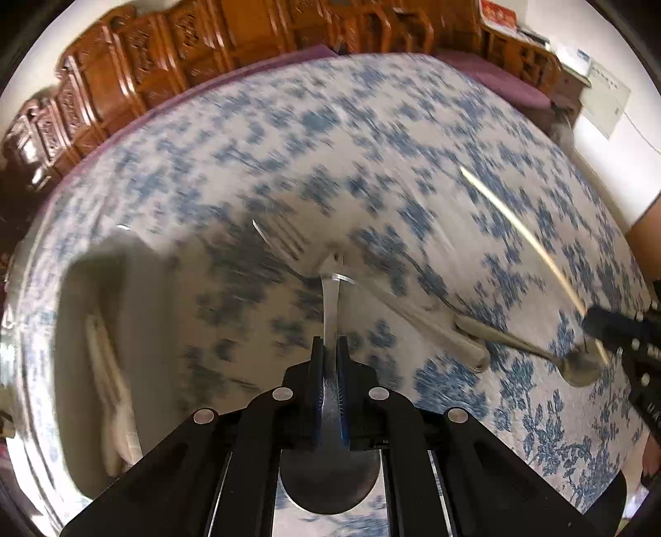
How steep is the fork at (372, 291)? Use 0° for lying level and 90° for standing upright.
0°
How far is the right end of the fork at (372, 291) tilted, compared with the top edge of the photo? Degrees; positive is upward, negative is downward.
-30
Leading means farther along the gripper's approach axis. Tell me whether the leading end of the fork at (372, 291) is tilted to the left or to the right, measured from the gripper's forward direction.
left
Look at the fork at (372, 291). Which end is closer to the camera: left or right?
right
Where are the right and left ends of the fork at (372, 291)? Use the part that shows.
(490, 361) and (251, 222)
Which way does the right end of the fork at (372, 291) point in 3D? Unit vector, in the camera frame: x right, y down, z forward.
[0.82, 0.47, -0.33]
